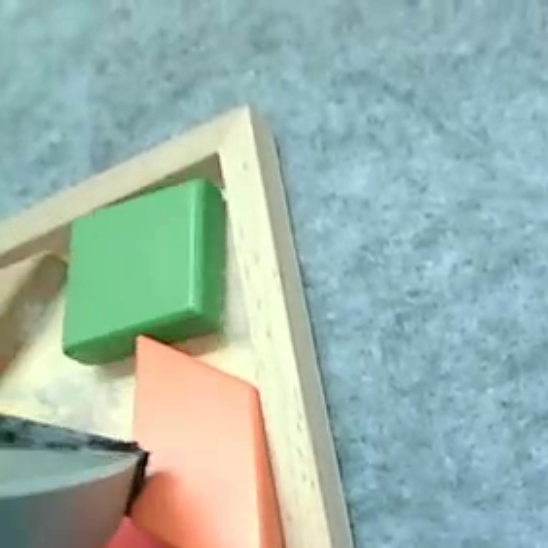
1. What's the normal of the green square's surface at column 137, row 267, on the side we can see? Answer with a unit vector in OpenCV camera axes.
x=-0.57, y=-0.44, z=-0.70
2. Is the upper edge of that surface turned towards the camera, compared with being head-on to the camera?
Nope
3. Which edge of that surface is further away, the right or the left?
The left edge
